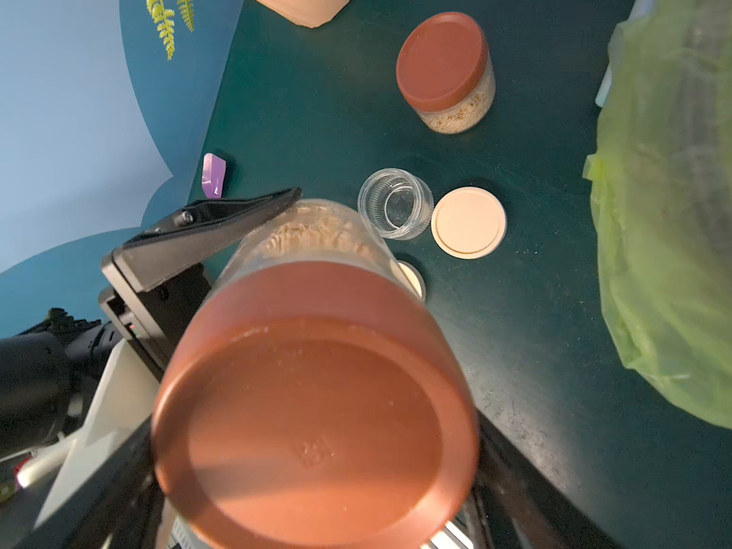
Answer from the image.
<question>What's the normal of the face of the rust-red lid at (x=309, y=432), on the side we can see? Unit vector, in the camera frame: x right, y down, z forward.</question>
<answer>x=0.15, y=0.34, z=-0.93</answer>
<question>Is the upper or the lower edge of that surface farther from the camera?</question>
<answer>lower</answer>
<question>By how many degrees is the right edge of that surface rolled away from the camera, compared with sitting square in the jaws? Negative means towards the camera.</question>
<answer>-1</answer>
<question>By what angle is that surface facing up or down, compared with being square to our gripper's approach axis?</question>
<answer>up by 11°</answer>
